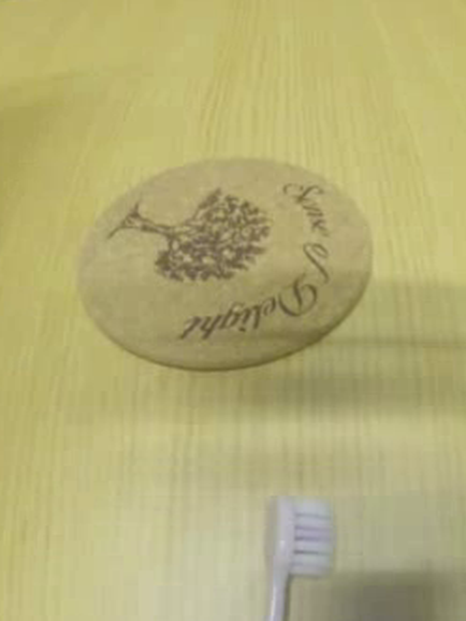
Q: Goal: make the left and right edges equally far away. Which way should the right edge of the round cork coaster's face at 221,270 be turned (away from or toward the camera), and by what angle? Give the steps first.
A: Normal (right, down, forward): (-0.09, -0.53, -0.84)
Result: Turn it 8° away from the camera
